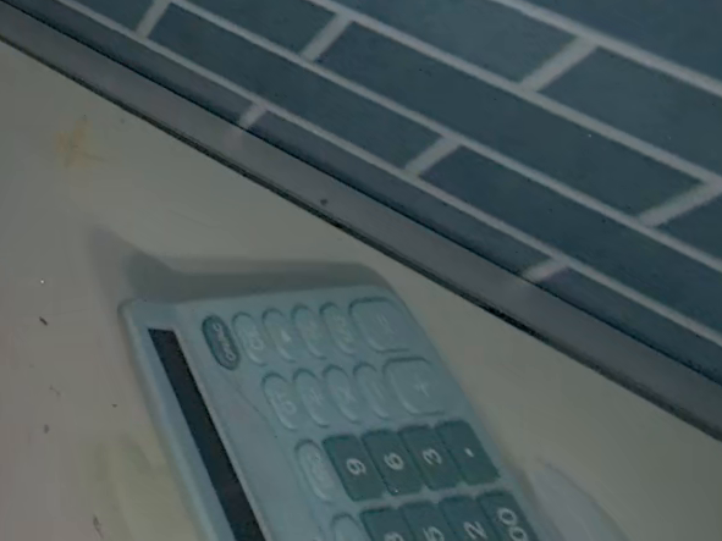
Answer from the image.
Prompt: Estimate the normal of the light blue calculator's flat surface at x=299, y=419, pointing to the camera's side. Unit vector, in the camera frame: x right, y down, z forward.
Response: (0.58, -0.40, -0.71)

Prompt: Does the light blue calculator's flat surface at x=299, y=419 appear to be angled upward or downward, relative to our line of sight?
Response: upward

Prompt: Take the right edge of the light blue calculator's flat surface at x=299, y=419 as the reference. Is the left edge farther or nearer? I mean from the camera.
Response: nearer

